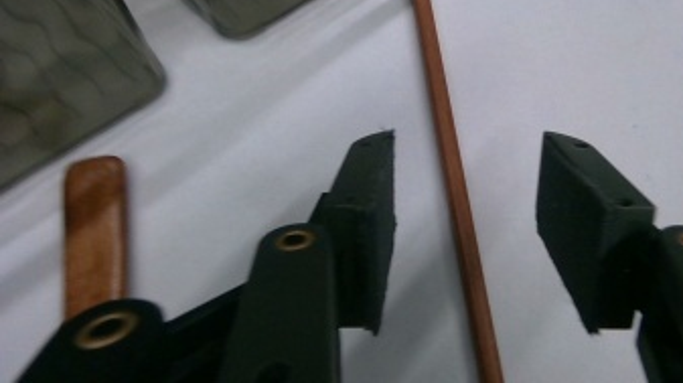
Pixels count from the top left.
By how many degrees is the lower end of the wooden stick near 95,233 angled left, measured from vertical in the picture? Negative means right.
-1

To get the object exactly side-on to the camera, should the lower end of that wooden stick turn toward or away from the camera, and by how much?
Turn it away from the camera by 24°.

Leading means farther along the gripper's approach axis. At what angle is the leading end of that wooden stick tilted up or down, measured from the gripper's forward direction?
Up by 46°.

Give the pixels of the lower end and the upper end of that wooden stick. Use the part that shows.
97,312 and 93,157

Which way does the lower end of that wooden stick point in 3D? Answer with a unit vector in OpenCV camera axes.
(0.27, 0.88, -0.38)

